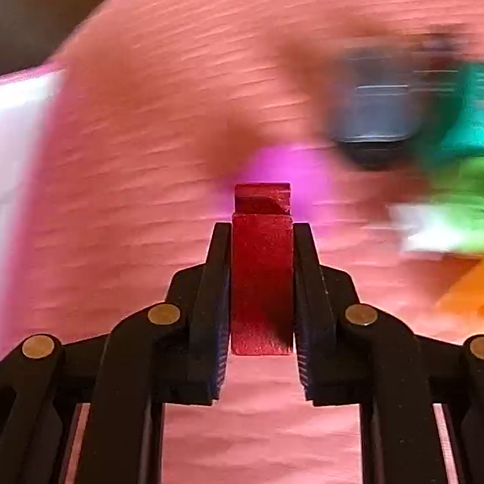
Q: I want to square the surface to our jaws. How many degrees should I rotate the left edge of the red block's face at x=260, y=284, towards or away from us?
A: turn it away from us by 2 degrees
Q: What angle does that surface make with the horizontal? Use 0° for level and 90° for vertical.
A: 22 degrees
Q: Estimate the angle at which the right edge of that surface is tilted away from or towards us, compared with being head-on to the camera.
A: away from us by 2 degrees
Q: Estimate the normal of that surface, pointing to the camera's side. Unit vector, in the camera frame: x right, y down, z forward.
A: [-0.01, -0.09, -1.00]
